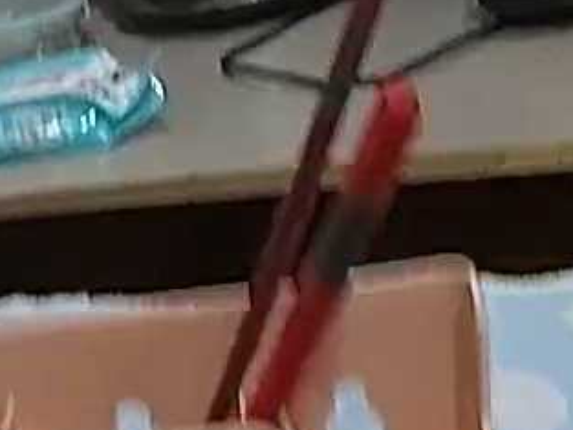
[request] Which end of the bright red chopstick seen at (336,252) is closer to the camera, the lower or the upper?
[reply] the upper end
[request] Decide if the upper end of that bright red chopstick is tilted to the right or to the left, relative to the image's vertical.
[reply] to the right
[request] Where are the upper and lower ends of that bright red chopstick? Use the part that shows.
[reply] (412,81) and (257,423)
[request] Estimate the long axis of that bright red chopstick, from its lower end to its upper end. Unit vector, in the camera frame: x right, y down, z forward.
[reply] (0.35, -0.83, -0.43)
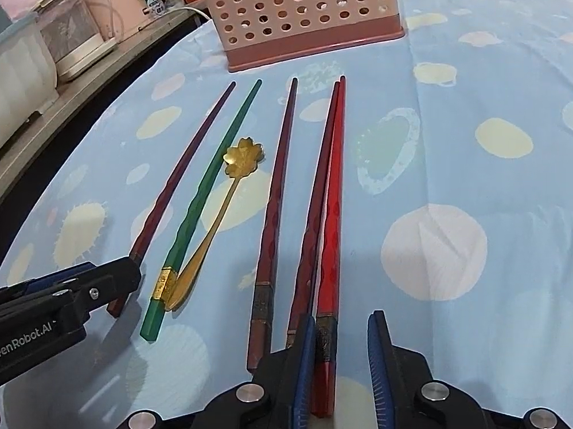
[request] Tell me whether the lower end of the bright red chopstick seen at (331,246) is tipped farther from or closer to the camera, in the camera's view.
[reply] closer to the camera
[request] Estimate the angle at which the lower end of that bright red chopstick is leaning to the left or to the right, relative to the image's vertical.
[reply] 3° to the left
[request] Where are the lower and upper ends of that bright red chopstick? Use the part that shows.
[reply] (322,417) and (341,76)
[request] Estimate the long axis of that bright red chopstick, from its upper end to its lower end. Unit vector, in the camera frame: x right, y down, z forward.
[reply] (-0.13, 0.73, -0.67)
